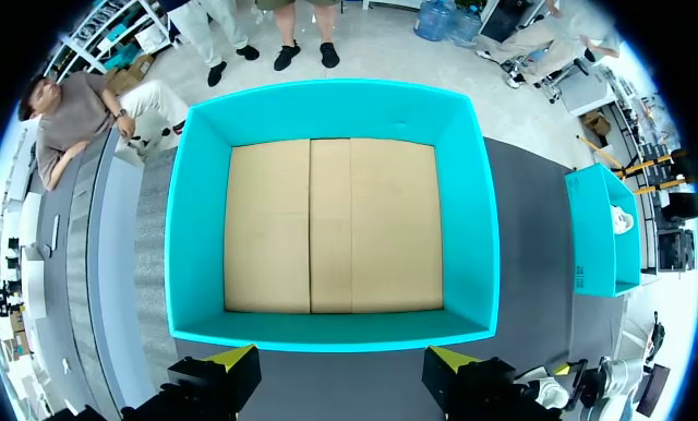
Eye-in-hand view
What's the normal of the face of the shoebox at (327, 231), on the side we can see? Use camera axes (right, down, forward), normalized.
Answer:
(0.04, -0.22, -0.97)
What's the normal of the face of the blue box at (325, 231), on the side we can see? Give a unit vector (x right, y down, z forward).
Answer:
(0.04, -0.22, -0.97)
